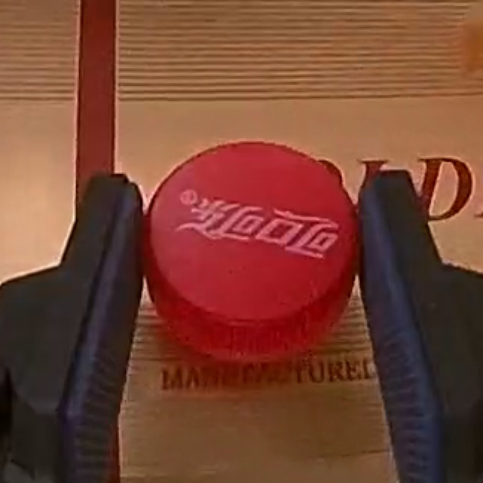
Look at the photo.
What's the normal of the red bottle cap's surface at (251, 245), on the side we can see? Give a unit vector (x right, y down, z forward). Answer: x=-0.04, y=-0.44, z=-0.90
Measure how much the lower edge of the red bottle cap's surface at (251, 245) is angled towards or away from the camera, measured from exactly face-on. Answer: 26° towards
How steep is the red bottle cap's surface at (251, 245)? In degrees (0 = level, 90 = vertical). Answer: 14°
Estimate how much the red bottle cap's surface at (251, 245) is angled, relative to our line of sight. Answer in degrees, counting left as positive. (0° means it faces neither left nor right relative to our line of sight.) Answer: 2
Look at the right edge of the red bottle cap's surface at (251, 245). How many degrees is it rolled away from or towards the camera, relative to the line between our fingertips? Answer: 2° towards
